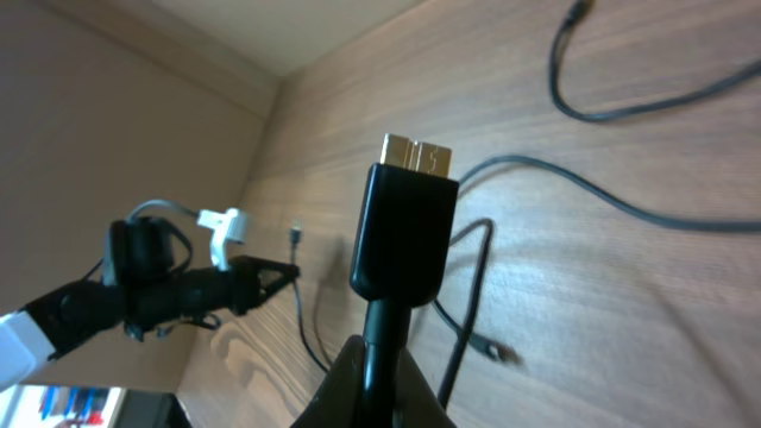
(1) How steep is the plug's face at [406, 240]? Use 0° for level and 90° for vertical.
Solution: 58 degrees.
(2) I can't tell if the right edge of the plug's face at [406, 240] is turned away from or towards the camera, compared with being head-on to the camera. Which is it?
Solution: Away.
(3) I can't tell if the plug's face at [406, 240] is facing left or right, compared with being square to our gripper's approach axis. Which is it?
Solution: Right.
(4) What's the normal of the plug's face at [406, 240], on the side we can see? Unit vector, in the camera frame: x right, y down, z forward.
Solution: (0.13, -0.09, -0.99)
